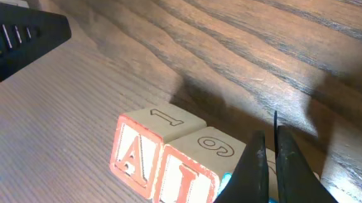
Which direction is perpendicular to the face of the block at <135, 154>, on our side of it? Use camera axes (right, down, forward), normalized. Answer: (-0.69, 0.13, -0.71)
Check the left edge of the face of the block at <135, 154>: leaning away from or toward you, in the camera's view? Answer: away
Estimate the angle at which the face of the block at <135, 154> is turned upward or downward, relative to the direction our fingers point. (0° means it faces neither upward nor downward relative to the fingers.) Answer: up by 25 degrees
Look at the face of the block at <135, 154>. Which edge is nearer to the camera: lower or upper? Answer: upper
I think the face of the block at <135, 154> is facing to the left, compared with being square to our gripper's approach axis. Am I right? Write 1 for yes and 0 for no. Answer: 1
